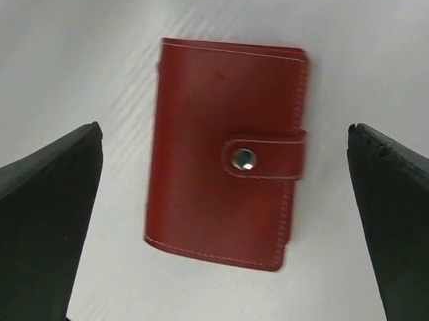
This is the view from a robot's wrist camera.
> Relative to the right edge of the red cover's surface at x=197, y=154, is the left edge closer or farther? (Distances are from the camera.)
Farther
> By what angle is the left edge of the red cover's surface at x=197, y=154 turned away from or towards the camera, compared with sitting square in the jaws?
Away by 9 degrees
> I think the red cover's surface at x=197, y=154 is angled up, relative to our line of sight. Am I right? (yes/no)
No
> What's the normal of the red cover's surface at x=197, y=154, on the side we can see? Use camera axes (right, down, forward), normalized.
[-0.18, 0.23, -0.96]
